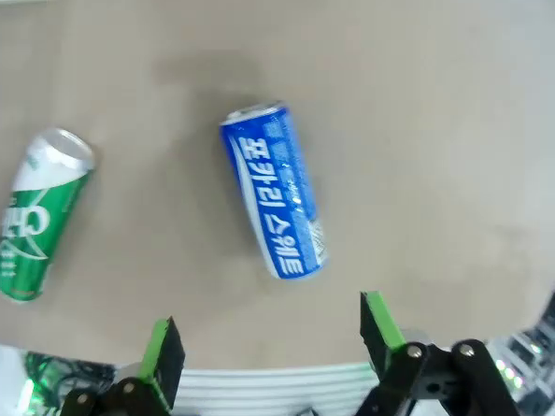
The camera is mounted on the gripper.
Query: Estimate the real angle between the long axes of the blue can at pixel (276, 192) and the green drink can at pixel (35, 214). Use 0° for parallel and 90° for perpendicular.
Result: 45 degrees.
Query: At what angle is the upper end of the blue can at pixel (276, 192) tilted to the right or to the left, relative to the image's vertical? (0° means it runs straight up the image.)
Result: 14 degrees to the left.
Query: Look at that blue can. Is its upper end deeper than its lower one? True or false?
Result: False.
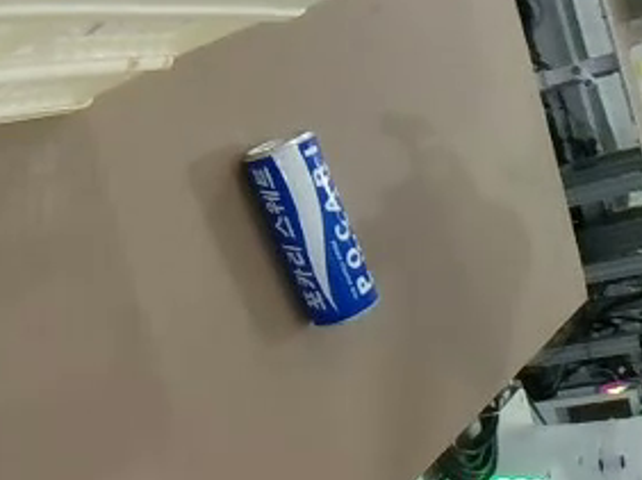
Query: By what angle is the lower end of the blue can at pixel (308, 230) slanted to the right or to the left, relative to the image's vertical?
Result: 26 degrees to the right.
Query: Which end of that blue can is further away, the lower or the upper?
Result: The lower end.
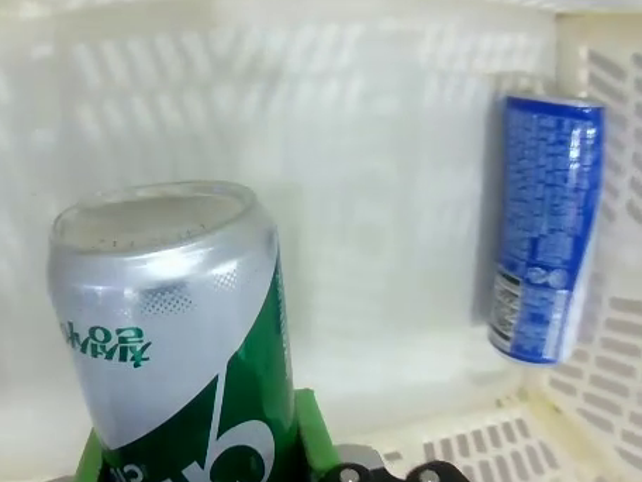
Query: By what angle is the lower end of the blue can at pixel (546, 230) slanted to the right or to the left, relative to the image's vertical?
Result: 7 degrees to the left.
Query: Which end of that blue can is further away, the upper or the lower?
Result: The lower end.
